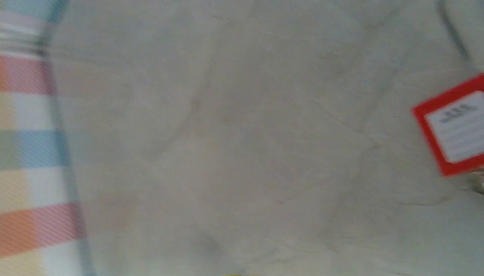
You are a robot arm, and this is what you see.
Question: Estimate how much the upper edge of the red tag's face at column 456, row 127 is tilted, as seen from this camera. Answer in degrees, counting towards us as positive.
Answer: -2

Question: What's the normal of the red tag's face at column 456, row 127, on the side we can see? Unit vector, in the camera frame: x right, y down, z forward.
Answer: (-0.68, 0.01, -0.73)

